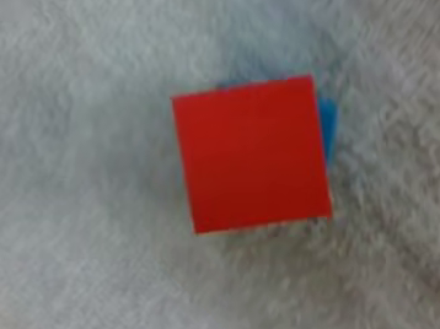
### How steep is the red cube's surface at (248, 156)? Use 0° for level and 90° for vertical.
0 deg

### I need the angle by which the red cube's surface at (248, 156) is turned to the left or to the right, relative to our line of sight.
0 deg

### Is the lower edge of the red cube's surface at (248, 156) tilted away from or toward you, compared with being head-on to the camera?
away

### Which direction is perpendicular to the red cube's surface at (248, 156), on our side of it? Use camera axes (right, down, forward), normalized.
x=-0.03, y=0.20, z=-0.98

